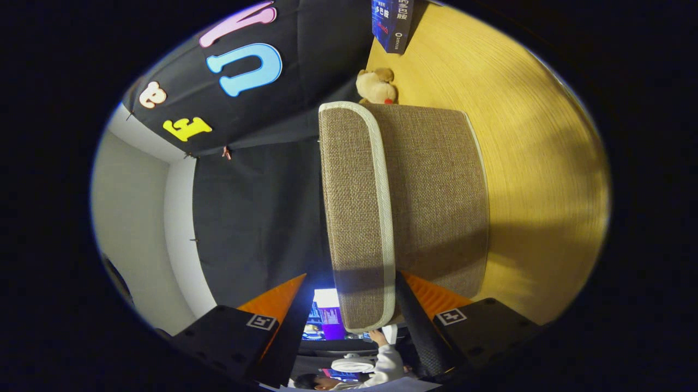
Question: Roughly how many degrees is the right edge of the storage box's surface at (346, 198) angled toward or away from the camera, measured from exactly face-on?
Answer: 11° away

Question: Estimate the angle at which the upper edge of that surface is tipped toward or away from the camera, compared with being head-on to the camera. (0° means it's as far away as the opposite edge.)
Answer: 3° away

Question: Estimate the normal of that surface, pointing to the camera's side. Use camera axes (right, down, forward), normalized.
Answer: x=0.20, y=-0.06, z=-0.98

